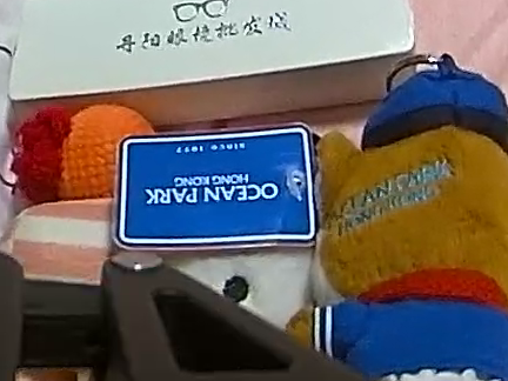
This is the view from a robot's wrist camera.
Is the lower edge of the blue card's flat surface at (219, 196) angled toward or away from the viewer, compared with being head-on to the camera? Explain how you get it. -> Normal (right, down, forward): [0.08, -0.48, -0.87]
Result: toward
